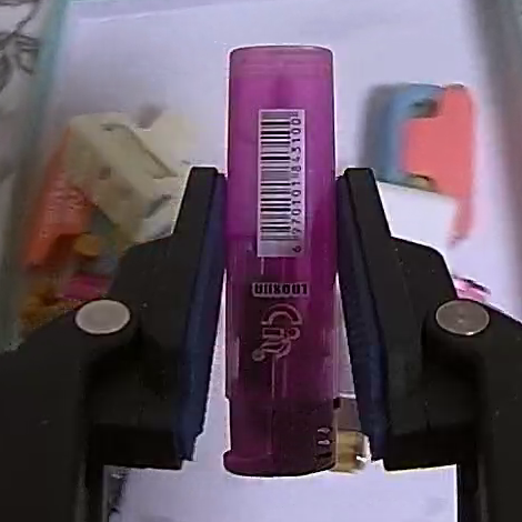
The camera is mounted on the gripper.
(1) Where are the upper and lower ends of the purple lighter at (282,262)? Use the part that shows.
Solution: (276,47) and (288,476)
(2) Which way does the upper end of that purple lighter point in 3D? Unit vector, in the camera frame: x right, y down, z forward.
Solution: x=-0.02, y=-1.00, z=-0.03
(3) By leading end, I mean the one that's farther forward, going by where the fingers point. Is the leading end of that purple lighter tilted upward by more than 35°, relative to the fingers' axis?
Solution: yep
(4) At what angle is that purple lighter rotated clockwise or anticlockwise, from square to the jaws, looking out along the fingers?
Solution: anticlockwise by 2°
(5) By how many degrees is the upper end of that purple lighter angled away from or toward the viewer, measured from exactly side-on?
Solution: toward by 2°
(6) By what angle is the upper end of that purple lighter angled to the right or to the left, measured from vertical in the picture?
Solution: left by 2°
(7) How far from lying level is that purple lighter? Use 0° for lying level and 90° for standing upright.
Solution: 18°
